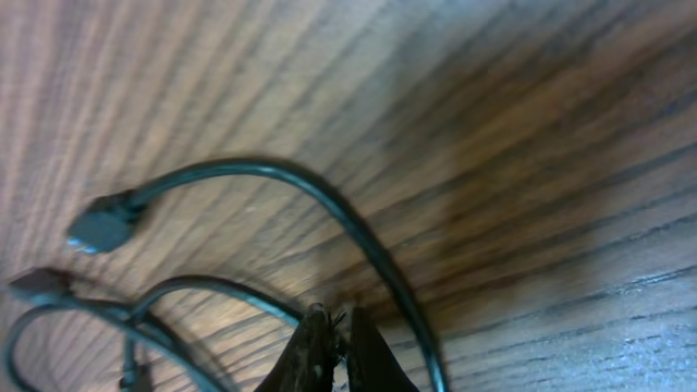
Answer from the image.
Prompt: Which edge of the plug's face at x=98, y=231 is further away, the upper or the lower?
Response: lower

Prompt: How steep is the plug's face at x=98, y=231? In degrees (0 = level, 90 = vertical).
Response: 18 degrees

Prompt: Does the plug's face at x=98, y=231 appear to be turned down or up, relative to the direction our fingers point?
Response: down

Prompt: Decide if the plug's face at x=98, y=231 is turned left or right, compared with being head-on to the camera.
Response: left

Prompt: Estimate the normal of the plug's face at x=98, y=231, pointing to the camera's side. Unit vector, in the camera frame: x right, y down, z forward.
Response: (-0.18, 0.56, -0.81)

